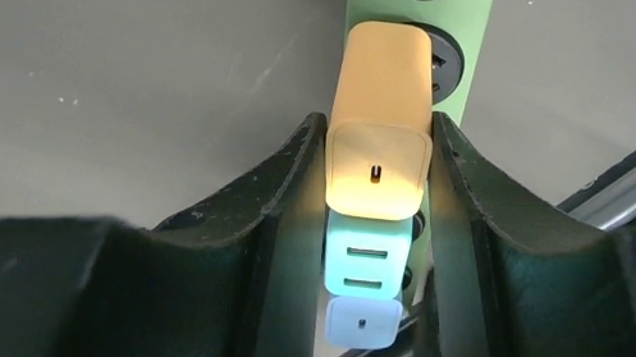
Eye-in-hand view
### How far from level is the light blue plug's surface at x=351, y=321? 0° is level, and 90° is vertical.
9°

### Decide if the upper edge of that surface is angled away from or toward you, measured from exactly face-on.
Toward

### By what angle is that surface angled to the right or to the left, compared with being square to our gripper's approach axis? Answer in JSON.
{"direction": "right", "degrees": 1}

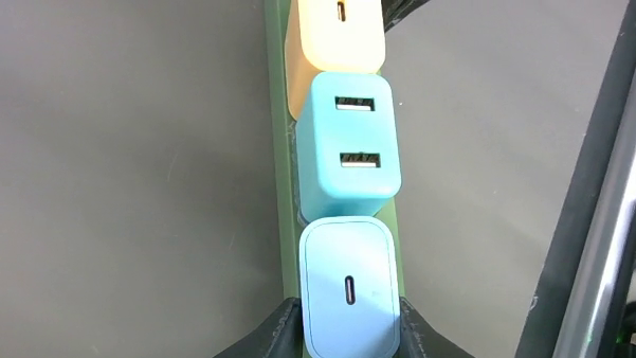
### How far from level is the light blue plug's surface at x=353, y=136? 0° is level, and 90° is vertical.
2°

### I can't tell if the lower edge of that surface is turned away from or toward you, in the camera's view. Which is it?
Toward

